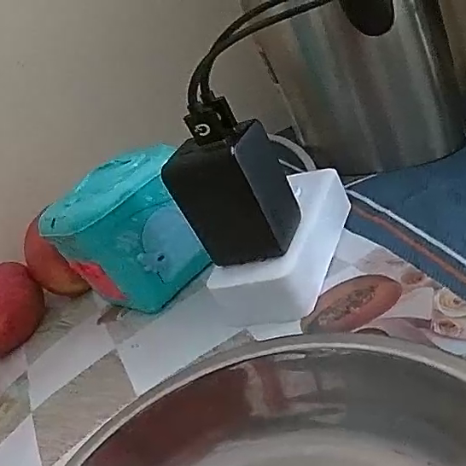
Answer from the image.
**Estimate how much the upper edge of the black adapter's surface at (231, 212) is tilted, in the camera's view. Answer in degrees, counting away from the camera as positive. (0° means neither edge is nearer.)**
-34

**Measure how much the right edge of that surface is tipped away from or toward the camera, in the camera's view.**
toward by 16 degrees

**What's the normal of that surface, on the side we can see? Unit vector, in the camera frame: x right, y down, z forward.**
(-0.22, 0.58, -0.78)

